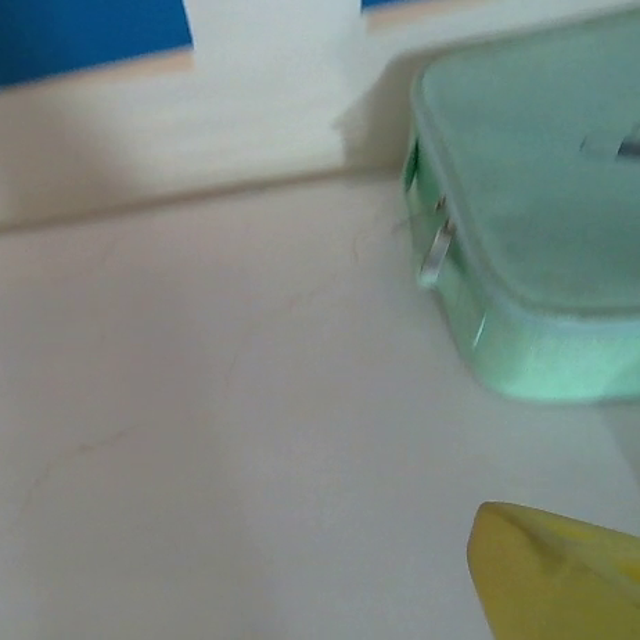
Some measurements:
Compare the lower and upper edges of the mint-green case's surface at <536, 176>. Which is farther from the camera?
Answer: The upper edge.
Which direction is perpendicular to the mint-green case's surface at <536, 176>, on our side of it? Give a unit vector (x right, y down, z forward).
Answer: (-0.06, -0.57, -0.82)
